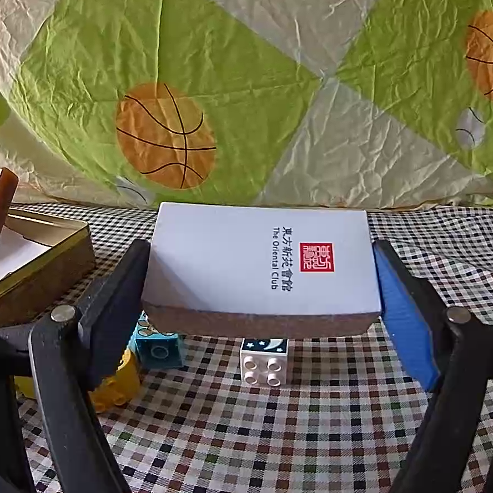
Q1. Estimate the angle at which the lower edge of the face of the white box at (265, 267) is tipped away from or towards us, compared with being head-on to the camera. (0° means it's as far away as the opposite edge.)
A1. towards by 25°

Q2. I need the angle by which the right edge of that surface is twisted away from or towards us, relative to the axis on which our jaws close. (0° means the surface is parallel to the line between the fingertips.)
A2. 0°

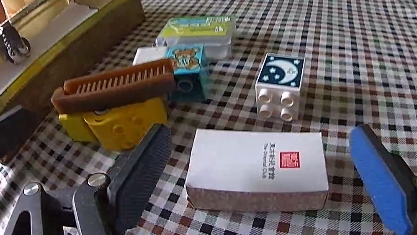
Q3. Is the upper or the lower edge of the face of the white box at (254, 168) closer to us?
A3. lower

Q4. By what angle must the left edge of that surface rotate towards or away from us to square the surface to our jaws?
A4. turn it towards us by 3°

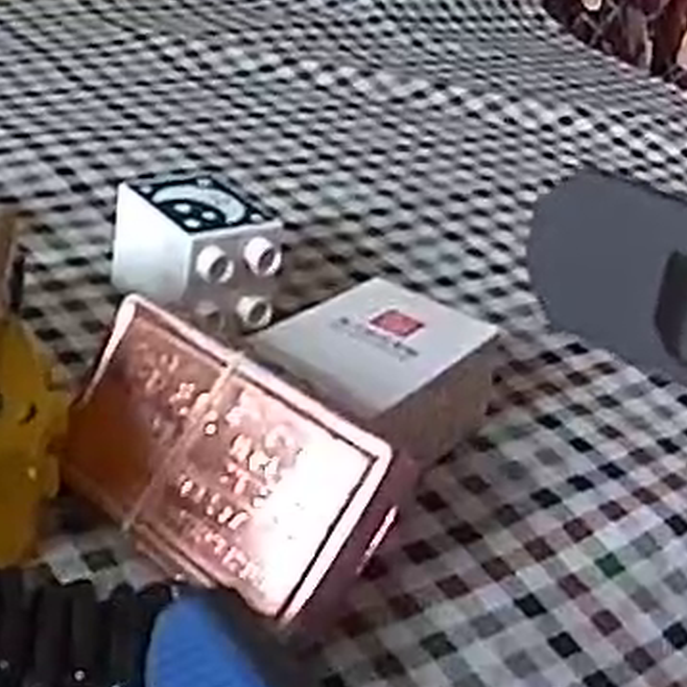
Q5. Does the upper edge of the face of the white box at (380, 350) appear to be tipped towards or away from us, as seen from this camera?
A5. away

